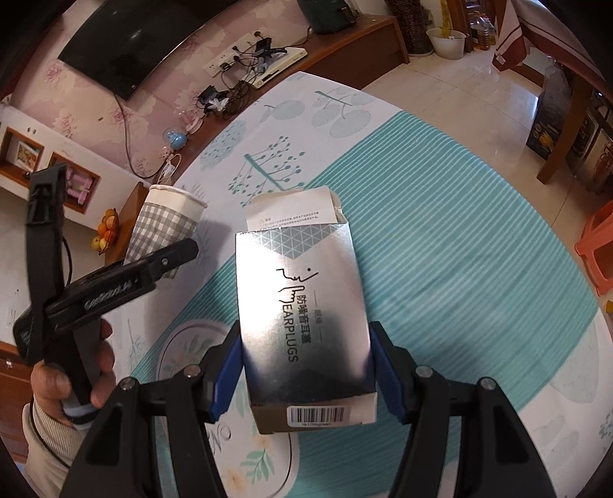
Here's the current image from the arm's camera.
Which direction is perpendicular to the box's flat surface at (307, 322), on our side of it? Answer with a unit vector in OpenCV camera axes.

(-0.05, -0.36, -0.93)

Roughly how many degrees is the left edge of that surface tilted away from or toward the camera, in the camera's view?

away from the camera by 3 degrees

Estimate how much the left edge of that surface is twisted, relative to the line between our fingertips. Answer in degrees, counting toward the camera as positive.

-3

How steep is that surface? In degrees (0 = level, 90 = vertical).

24 degrees

